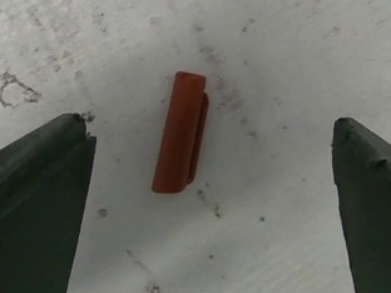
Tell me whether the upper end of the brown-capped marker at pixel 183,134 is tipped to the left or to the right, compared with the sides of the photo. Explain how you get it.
Ends: upper 194,74; lower 172,195
Result: Right

